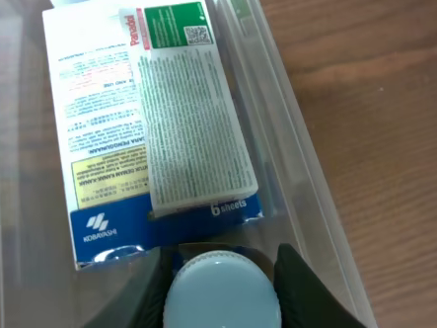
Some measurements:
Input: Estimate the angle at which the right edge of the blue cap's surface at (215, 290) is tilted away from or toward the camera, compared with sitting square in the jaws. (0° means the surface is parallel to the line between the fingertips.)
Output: 2 deg away from the camera
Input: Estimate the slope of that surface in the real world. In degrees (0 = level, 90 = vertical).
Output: 7 deg
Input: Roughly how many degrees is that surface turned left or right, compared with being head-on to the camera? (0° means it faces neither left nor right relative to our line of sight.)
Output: 2 deg right
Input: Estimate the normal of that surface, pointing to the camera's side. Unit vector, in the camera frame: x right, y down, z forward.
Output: x=0.05, y=-0.40, z=-0.92
